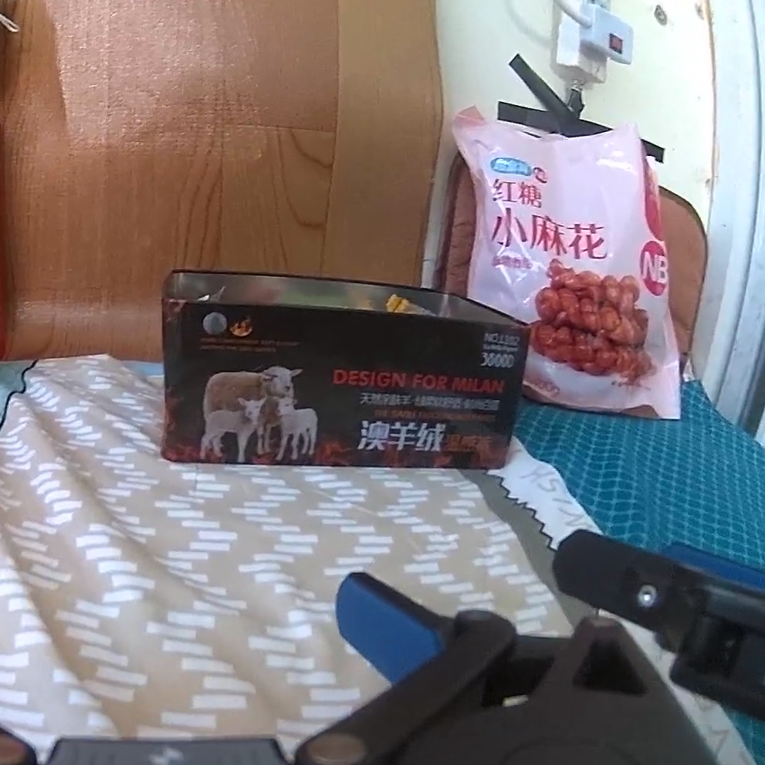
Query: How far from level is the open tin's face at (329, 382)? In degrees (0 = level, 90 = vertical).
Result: 85 degrees
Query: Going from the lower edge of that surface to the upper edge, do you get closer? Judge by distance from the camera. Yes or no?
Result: Yes
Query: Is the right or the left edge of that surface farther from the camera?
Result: Right
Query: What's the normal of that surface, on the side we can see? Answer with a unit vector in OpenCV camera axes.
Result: (0.32, 0.30, -0.90)
